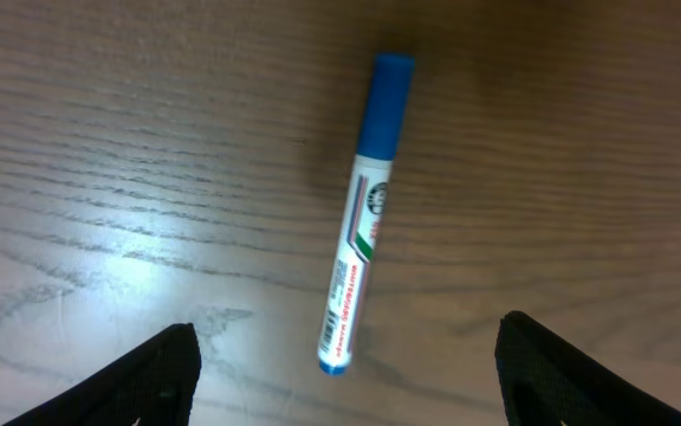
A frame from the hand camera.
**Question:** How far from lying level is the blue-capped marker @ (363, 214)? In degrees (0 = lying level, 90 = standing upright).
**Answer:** 1 degree

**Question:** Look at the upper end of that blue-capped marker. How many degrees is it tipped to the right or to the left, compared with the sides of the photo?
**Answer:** 12 degrees to the right

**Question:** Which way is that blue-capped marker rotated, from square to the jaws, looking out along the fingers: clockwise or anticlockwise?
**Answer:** clockwise

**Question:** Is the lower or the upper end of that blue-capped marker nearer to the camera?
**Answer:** the upper end

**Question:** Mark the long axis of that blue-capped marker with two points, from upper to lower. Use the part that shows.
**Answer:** (397, 54) and (329, 374)

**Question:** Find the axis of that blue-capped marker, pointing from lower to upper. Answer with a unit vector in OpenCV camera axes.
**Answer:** [0.19, -0.95, -0.25]

